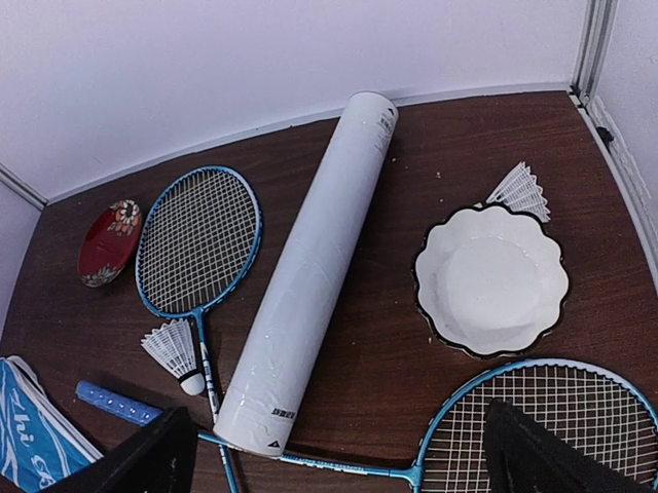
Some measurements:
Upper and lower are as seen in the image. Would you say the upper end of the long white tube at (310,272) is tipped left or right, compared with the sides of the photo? right
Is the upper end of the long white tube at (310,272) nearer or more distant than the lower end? more distant
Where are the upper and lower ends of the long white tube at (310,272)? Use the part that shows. (377,94) and (246,451)
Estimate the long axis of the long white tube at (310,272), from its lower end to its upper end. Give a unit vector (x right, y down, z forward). (0.31, -0.87, 0.37)
